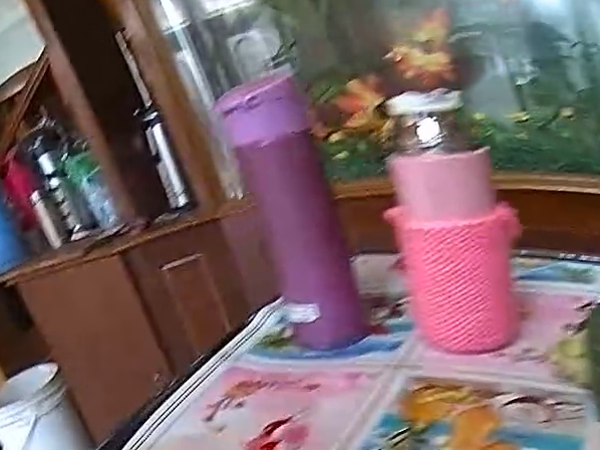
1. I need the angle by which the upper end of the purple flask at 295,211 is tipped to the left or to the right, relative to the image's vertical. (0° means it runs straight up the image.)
To the left by 18 degrees.
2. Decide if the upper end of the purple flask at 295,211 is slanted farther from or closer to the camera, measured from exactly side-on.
Closer to the camera.
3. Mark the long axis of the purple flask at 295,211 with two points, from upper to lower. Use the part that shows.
247,78 and 336,348
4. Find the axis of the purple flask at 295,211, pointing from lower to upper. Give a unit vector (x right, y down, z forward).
(-0.26, -0.95, -0.19)
